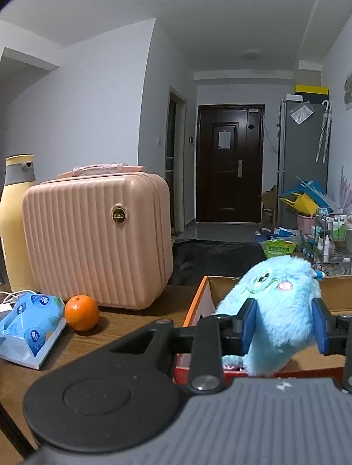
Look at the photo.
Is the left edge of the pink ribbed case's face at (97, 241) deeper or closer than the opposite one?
deeper
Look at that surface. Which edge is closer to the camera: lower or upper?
the upper edge
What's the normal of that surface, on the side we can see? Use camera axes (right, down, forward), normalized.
x=-0.27, y=0.23, z=-0.94
